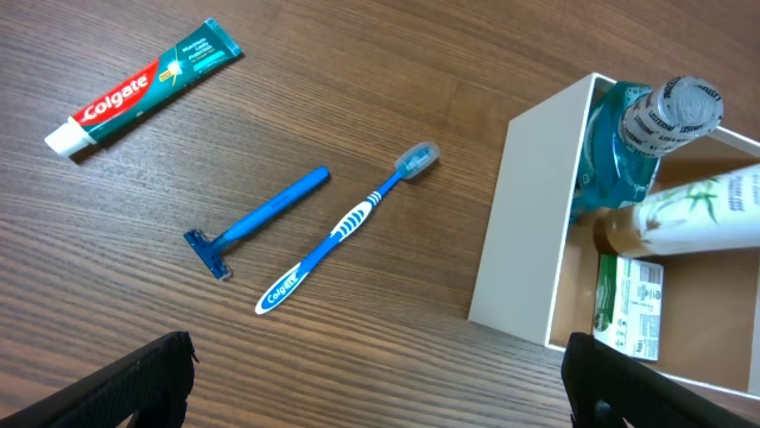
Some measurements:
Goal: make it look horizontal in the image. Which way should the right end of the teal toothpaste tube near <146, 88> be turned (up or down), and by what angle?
Turn it down by 34 degrees.
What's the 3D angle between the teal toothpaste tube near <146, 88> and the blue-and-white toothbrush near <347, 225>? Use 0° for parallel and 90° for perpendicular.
5 degrees.
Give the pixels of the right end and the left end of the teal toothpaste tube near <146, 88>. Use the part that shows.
<228, 32> and <55, 150>
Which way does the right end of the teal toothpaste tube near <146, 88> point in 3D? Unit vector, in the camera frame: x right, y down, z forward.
[0.66, -0.68, 0.32]
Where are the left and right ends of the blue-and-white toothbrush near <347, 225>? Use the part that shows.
<258, 314> and <432, 141>
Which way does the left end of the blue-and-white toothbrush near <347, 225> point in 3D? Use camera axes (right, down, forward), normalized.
[-0.68, 0.69, -0.25]
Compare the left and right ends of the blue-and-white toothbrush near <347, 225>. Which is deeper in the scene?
The right end.
